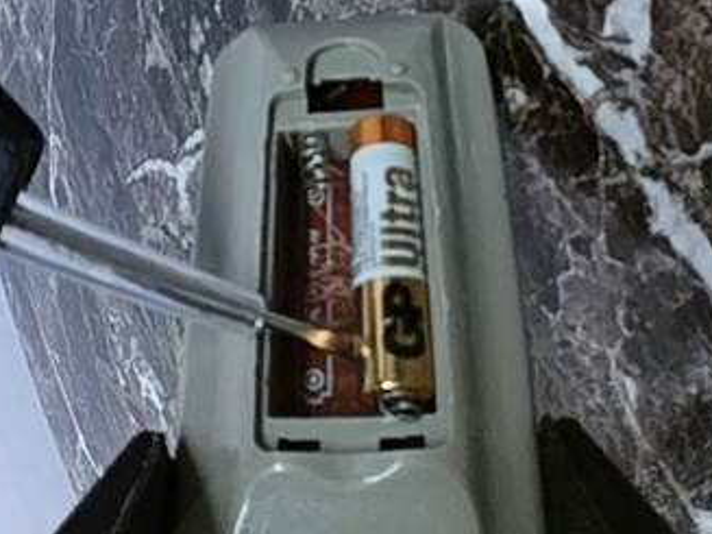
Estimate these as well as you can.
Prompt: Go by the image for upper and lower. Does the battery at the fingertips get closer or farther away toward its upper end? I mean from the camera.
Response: farther away

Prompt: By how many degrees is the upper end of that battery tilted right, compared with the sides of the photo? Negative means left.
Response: -4

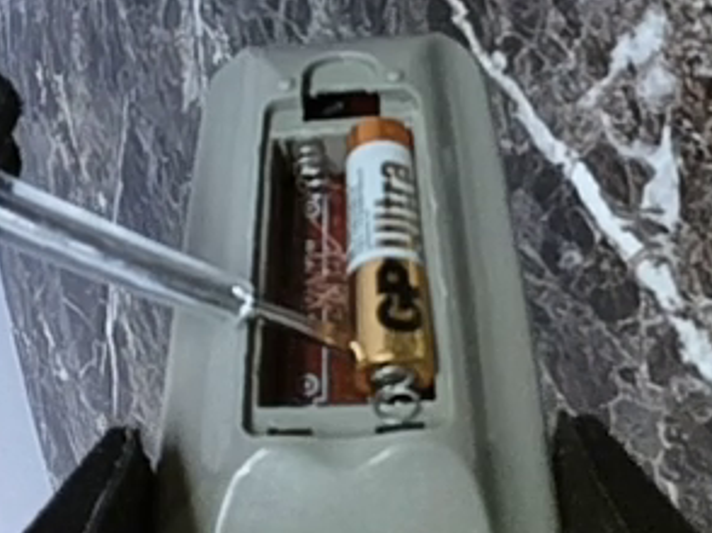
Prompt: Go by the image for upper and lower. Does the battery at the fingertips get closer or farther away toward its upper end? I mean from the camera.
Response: farther away

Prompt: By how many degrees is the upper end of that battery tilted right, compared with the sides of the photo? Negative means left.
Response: -3

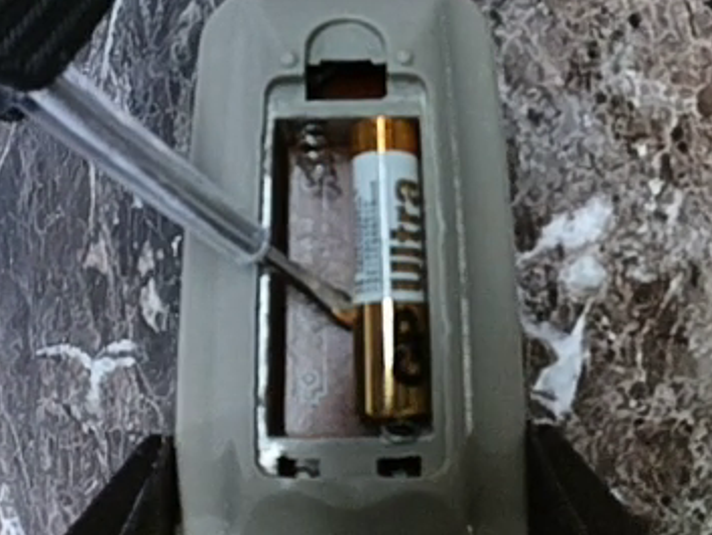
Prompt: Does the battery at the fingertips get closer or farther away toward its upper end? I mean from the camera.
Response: farther away

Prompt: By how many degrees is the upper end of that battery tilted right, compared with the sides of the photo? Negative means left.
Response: -1

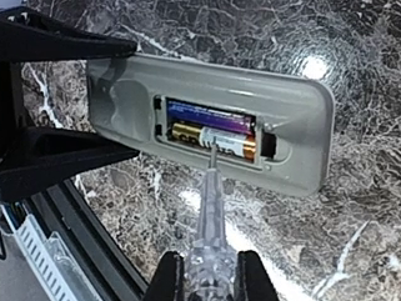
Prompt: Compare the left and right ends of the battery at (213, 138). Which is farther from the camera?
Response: left

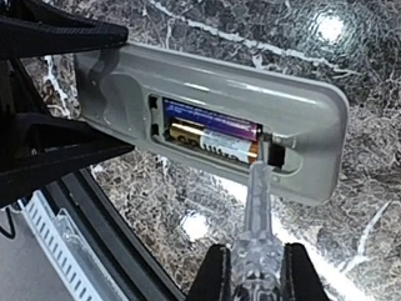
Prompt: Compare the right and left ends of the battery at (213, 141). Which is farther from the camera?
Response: left

